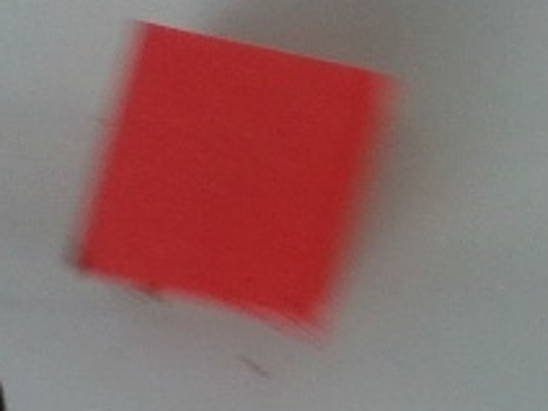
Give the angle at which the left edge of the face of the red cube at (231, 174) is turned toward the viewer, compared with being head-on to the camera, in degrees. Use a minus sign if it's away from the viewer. -7
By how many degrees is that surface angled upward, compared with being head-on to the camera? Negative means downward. -2
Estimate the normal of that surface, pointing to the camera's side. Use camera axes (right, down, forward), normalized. (-0.09, 0.07, -0.99)
